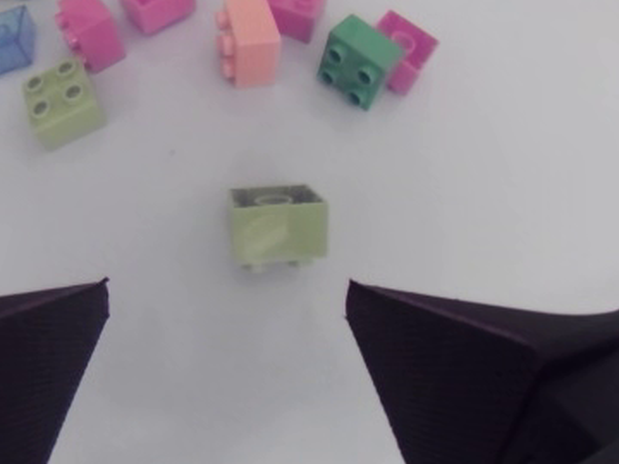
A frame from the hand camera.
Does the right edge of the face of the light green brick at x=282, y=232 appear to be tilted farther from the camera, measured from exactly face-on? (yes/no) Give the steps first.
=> Normal (right, down, forward): (0.22, 0.19, -0.96)
Result: Yes
